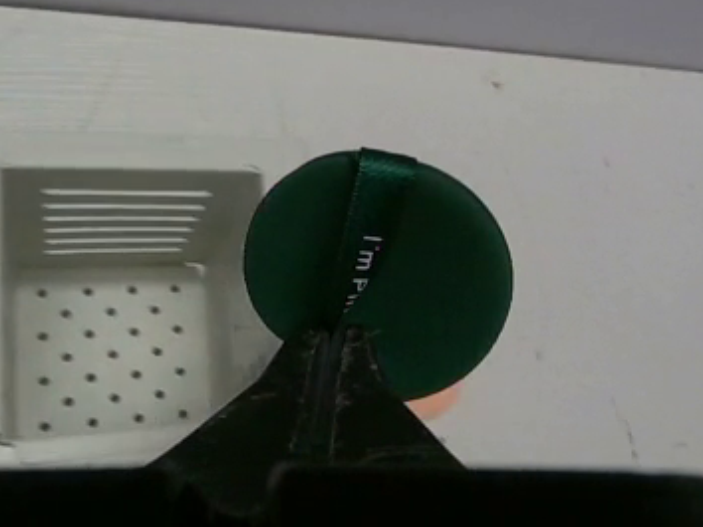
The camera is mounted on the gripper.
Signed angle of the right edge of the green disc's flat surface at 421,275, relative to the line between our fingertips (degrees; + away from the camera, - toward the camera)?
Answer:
6
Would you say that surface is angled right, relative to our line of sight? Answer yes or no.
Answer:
Yes.
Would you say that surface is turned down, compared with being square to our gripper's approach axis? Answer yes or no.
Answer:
No.
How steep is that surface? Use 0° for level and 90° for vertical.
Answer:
38°.
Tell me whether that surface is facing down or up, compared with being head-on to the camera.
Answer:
Down.
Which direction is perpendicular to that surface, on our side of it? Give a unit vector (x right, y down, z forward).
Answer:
[0.08, 0.32, -0.94]
